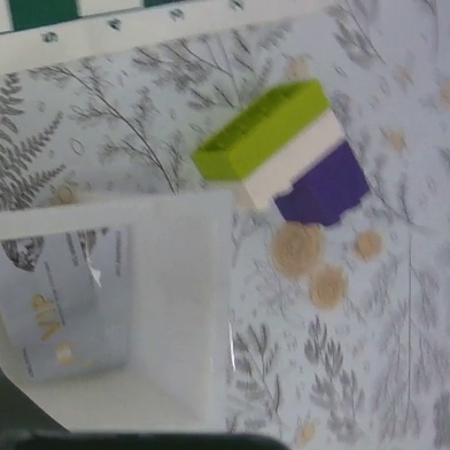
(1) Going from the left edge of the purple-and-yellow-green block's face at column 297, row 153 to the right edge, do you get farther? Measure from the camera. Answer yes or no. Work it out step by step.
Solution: Normal (right, down, forward): [0.60, 0.11, -0.79]
Result: Yes
